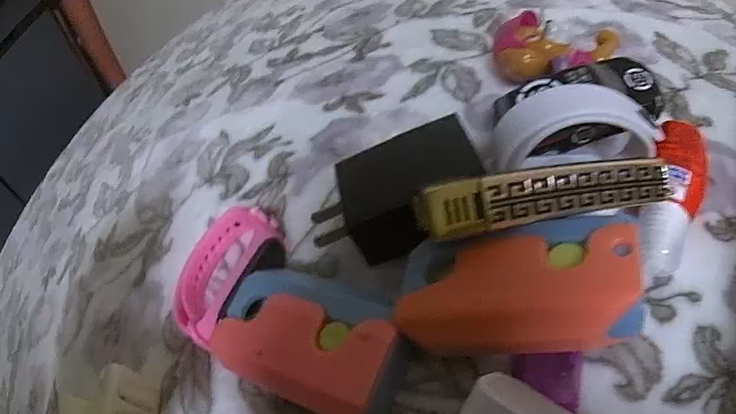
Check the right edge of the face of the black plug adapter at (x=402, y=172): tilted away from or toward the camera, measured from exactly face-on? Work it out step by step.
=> Normal (right, down, forward): x=-0.40, y=-0.60, z=-0.69
Result: Toward the camera
